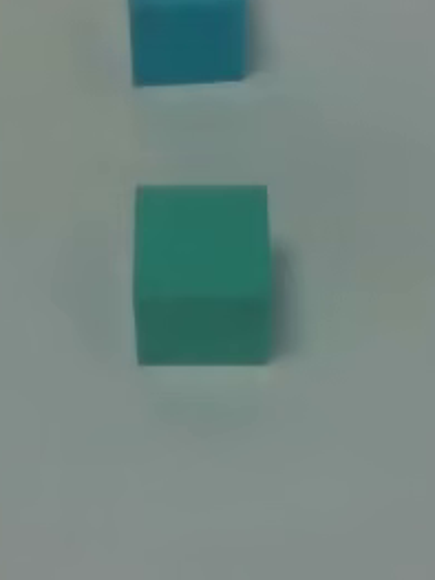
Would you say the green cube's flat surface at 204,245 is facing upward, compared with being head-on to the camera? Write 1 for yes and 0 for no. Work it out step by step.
Normal (right, down, forward): x=0.03, y=-0.57, z=-0.82
Result: 1

